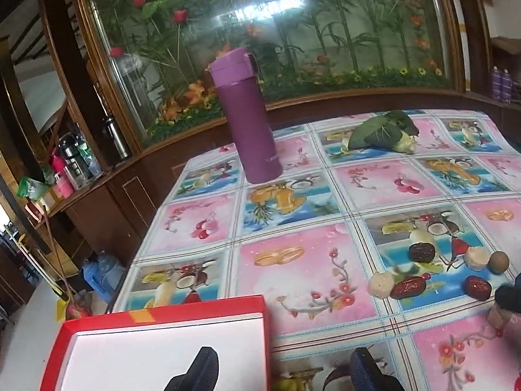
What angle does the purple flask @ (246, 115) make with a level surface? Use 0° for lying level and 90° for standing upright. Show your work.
Ends: upper (227, 51); lower (265, 182)
Axis, lower to upper (right, down, forward): x=-0.25, y=-0.84, z=-0.49
Up: x=-0.28, y=-0.84, z=-0.46
Result: 88°.
